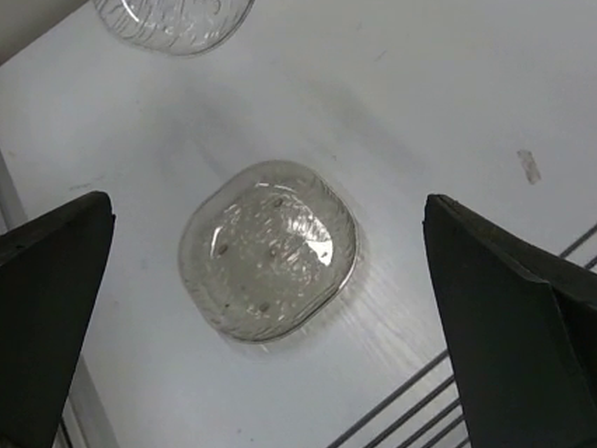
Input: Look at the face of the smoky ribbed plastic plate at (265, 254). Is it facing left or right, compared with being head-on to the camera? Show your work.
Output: Normal (right, down, forward): [-0.28, -0.37, -0.88]
Result: left
